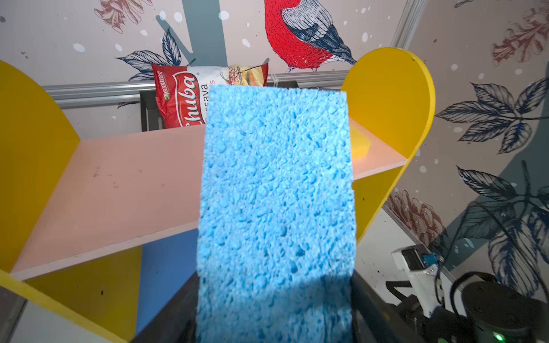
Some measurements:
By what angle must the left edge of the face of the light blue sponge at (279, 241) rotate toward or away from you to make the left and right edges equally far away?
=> Turn it 5° away from me.
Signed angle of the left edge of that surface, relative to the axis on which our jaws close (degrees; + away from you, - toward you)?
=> -3
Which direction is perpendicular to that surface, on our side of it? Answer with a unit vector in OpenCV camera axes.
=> [0.06, -0.13, -0.99]
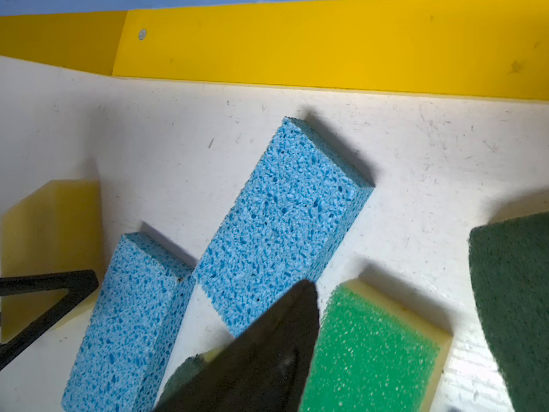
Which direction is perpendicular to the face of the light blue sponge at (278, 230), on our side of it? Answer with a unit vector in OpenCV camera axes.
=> [-0.75, 0.04, -0.66]
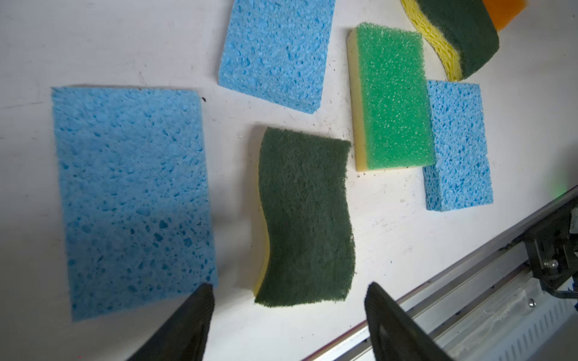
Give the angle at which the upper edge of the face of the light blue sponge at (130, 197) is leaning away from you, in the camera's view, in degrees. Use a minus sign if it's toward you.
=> 0
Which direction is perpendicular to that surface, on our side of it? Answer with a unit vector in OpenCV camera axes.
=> [0.31, -0.06, -0.95]
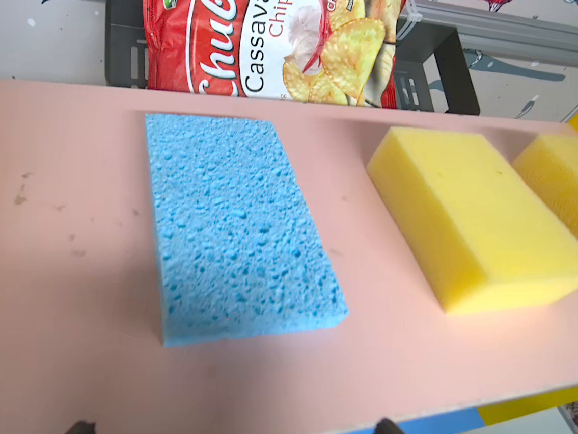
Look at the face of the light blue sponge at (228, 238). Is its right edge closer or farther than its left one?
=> Farther.
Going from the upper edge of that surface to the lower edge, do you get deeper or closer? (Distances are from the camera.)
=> Closer.
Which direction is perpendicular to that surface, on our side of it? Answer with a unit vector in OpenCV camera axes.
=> [0.31, -0.64, -0.71]
